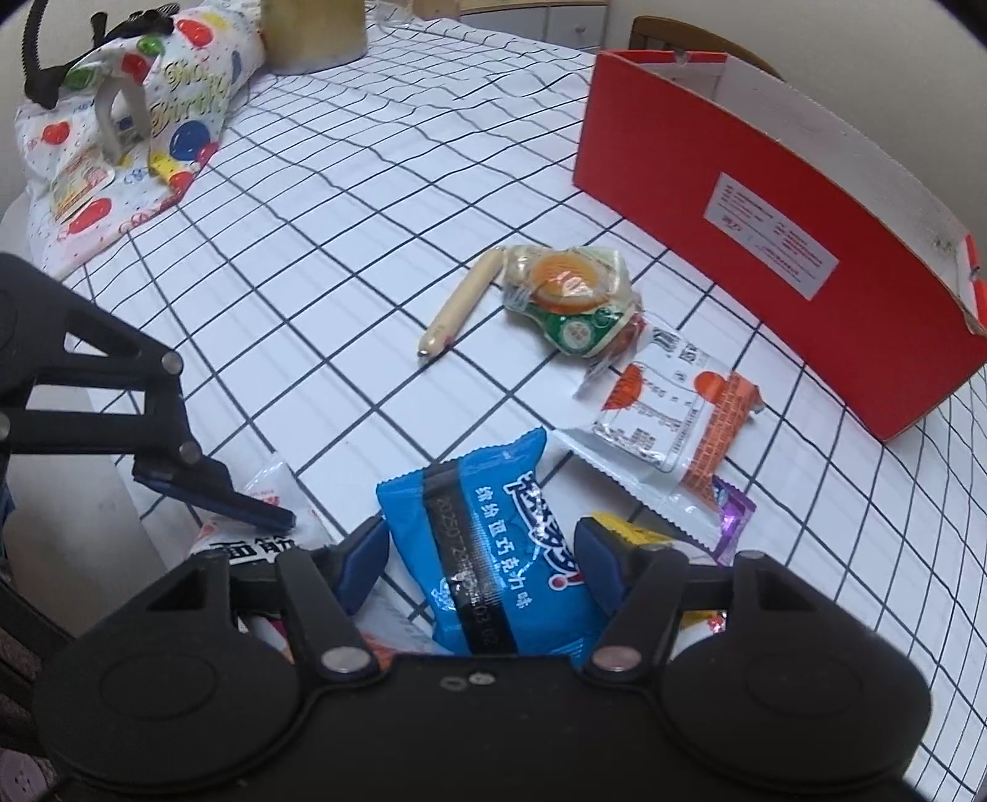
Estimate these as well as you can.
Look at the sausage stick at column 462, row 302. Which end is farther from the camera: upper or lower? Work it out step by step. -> Ends: upper column 502, row 245; lower column 423, row 359
Axis, lower to upper (right, down, forward): x=0.40, y=-0.76, z=0.51
Result: upper
